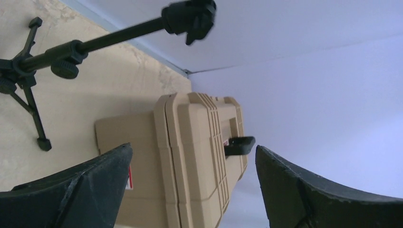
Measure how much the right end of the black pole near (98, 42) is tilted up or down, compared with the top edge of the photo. 16° up.
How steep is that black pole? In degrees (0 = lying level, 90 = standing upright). 86°.
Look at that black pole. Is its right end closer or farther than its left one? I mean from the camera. Closer.
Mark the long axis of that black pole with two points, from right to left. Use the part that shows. (164, 23) and (18, 66)
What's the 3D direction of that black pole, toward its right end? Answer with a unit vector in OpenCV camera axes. x=0.95, y=-0.14, z=-0.29
